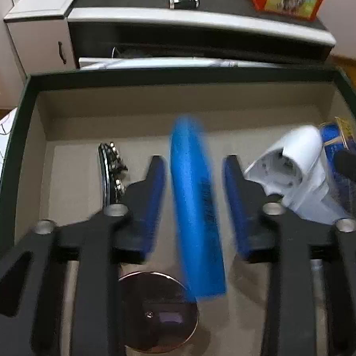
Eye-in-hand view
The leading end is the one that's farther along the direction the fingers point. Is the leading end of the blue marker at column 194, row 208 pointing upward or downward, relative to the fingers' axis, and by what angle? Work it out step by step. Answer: Ends: upper column 181, row 117; lower column 208, row 297
Axis, lower to upper (right, down, forward): x=-0.12, y=-0.97, z=0.22
Fingers: x=0.04, y=-0.55, z=0.83
Result: 44° up
